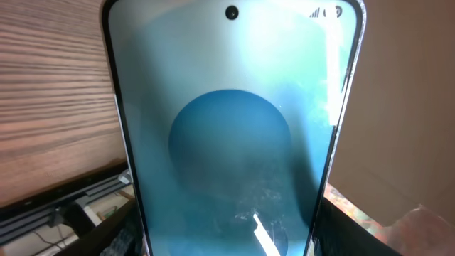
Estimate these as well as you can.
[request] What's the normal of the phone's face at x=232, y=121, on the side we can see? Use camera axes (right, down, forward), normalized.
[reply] x=0.01, y=0.36, z=-0.93
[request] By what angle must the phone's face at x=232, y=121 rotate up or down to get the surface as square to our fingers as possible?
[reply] turn it 5° down
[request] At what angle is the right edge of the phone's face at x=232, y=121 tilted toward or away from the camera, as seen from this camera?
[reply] 2° away from the camera
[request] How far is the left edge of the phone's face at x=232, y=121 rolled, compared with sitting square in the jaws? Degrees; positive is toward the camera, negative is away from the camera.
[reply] 1
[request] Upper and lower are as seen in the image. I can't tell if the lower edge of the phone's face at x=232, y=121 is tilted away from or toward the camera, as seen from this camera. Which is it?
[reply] away from the camera
